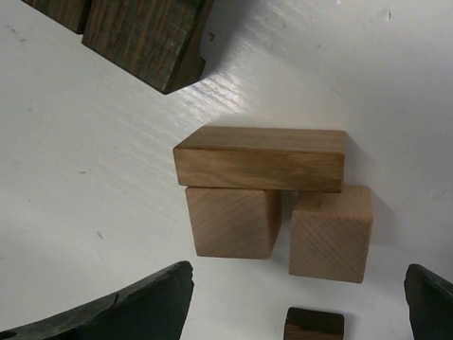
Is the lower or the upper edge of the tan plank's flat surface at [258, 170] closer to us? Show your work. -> Normal (right, down, forward): x=-0.30, y=0.32, z=-0.90
Result: The upper edge.
